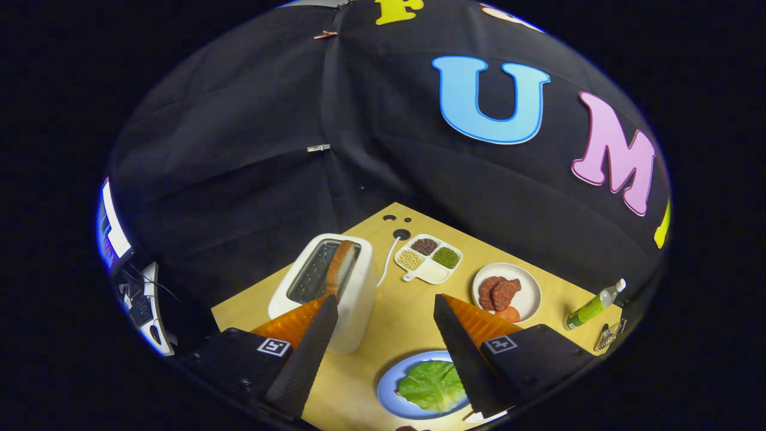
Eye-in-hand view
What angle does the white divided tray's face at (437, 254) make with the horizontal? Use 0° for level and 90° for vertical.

4°.

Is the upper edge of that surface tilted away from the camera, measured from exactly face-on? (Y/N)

Y

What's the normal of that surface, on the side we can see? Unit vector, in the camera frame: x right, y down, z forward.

(0.02, -0.79, -0.61)

